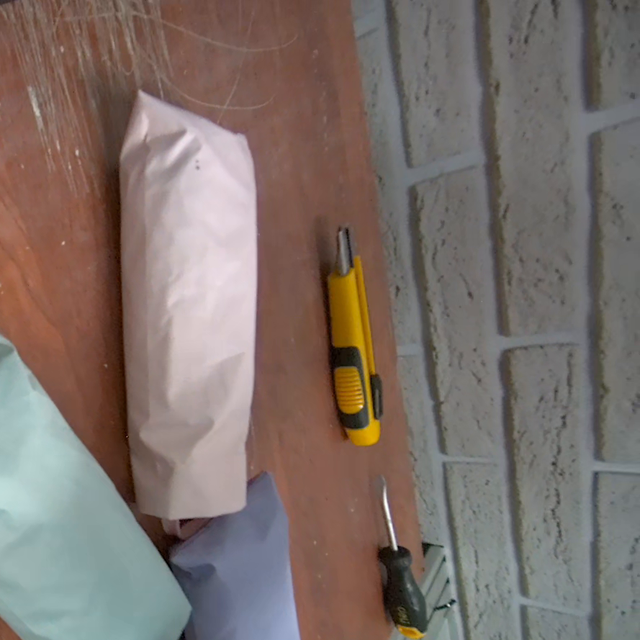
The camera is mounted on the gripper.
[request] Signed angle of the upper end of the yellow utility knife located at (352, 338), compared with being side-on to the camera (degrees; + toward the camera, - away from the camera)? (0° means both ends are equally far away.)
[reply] 13
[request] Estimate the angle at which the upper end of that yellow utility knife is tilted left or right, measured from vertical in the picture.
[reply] 6 degrees left
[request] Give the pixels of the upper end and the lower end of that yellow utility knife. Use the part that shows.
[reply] (341, 228) and (362, 446)
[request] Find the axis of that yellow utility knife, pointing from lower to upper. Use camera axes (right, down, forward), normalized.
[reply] (-0.15, -0.97, -0.19)
